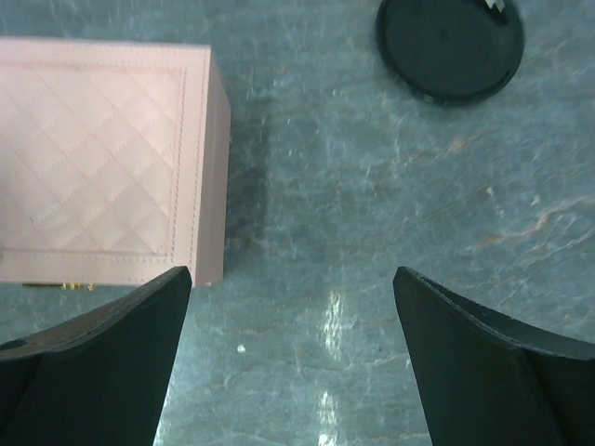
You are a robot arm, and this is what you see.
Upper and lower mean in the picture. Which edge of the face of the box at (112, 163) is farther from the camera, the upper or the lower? Upper.
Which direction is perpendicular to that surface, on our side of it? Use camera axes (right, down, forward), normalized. (0.02, -0.12, -0.99)
